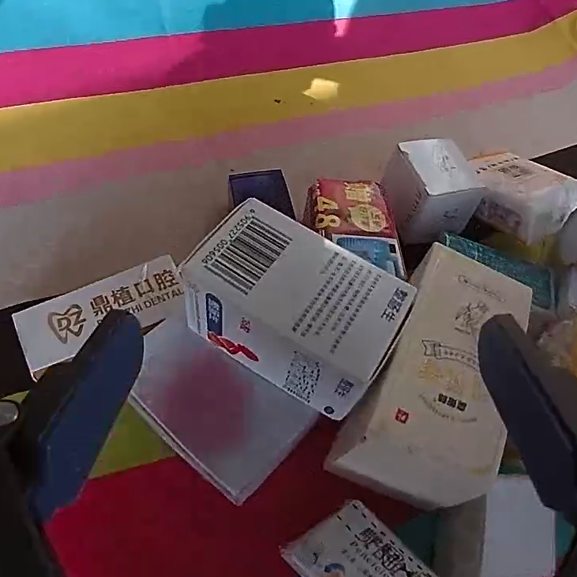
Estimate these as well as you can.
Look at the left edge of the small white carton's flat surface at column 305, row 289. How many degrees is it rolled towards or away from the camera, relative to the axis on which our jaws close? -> towards by 8°
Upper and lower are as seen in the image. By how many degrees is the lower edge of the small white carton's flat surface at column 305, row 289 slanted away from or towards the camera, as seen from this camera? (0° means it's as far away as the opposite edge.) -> towards by 30°
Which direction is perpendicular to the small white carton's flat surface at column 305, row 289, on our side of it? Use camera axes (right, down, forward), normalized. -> [0.12, -0.49, -0.86]
